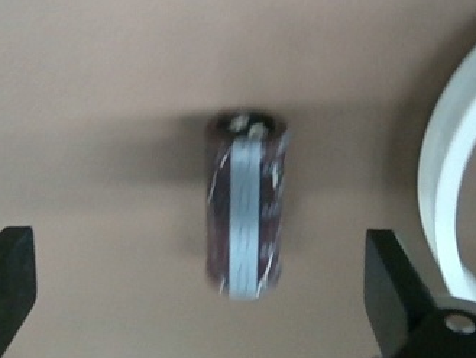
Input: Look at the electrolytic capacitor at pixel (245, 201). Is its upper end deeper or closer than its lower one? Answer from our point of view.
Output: closer
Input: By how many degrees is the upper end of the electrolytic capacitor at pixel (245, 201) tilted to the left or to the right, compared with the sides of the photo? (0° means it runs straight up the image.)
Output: 2° to the right
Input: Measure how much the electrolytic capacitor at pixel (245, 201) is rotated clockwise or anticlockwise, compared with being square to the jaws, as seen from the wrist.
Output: 2° clockwise
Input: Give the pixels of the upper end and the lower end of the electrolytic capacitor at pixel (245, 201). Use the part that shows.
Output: (247, 110) and (242, 299)
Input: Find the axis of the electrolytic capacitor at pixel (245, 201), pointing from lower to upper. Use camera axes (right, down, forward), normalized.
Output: (0.02, -0.89, -0.46)
